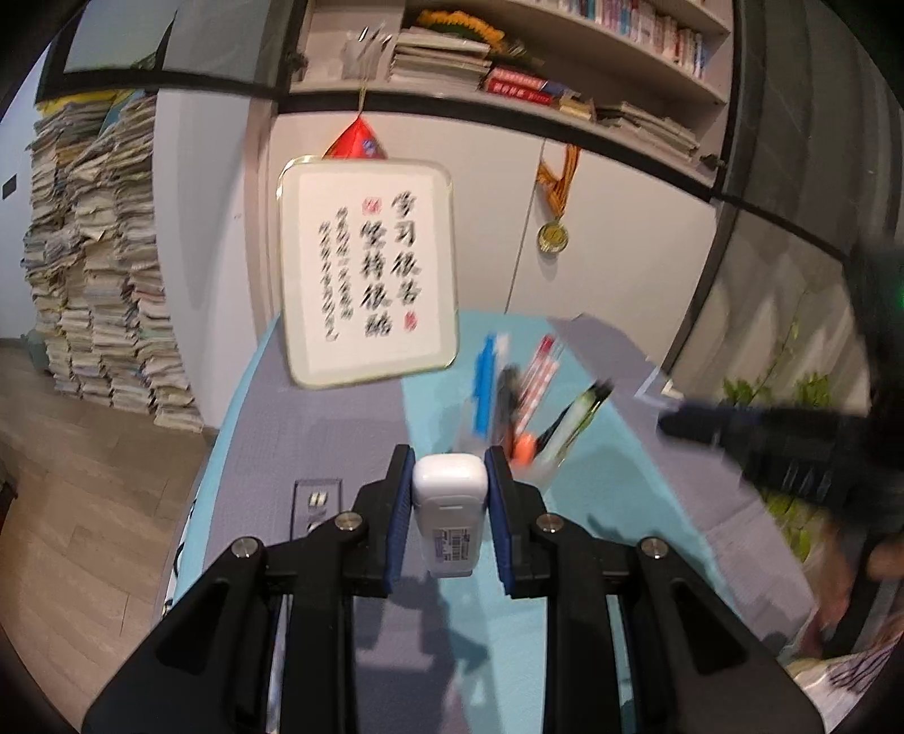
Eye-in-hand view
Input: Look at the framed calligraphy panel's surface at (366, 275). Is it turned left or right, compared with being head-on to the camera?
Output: right
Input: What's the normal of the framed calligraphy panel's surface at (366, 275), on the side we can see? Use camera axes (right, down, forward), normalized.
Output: x=0.45, y=0.17, z=-0.88
